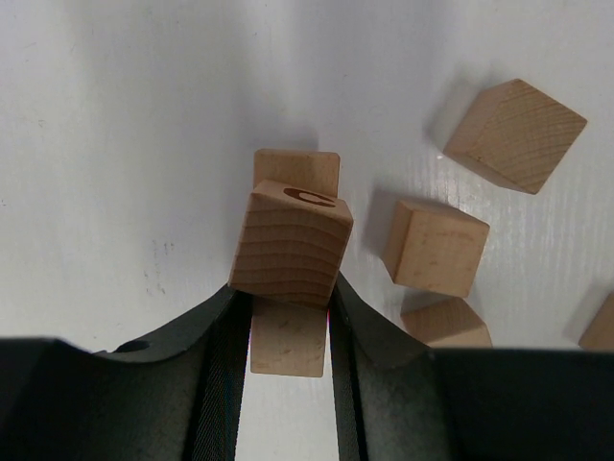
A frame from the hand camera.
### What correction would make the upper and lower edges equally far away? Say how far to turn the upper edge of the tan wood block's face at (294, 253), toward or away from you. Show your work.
Normal (right, down, forward): (0.01, 0.26, -0.97)
Result: Turn it away from me by 18°.

